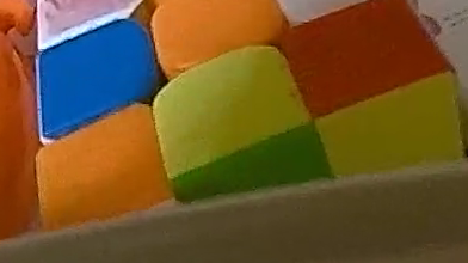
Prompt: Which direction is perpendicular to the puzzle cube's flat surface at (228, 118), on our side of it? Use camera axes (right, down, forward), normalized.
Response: [-0.26, -0.60, -0.75]

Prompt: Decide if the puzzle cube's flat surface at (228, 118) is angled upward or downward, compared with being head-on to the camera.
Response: upward

